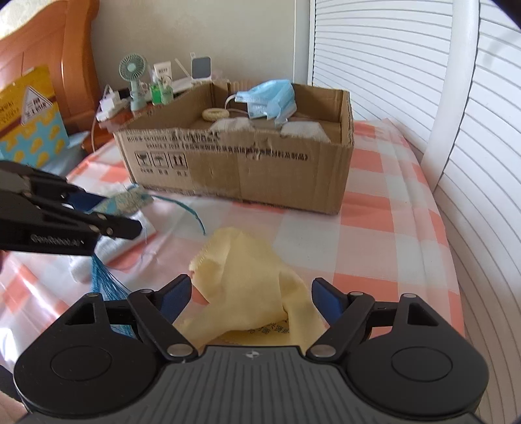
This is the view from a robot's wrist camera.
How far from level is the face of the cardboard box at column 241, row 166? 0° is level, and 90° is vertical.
90 degrees

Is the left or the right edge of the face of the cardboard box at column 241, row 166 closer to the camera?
the right edge

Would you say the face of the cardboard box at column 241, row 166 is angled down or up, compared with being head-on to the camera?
down

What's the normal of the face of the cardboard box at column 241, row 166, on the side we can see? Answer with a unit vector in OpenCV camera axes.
x=-0.27, y=0.65, z=-0.71

